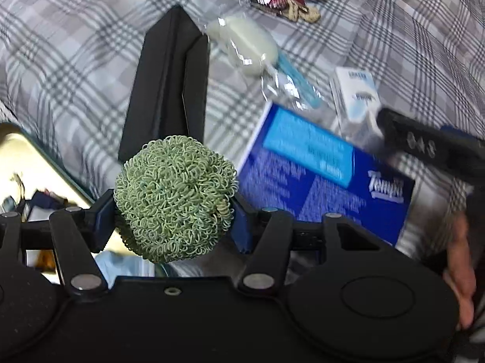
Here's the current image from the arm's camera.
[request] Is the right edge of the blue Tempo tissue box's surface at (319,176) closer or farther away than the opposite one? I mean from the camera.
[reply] farther away
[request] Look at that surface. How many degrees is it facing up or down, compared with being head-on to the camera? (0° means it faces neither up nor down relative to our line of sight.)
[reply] 13° up
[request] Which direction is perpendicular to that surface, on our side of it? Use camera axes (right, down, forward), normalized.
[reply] (0.12, -0.19, -0.97)
